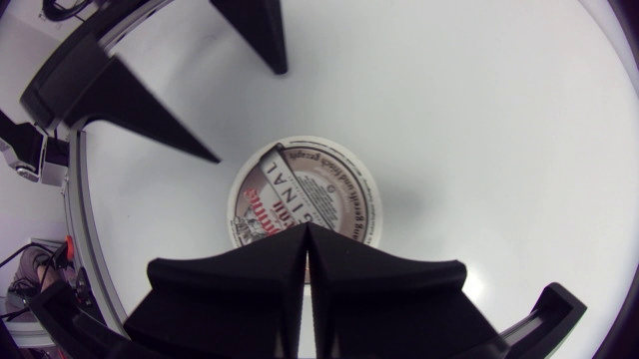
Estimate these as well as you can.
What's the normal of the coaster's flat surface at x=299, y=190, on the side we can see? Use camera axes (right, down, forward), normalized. [-0.23, -0.11, -0.97]
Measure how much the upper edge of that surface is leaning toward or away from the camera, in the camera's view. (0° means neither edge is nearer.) away from the camera by 4 deg
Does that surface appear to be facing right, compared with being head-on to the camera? no
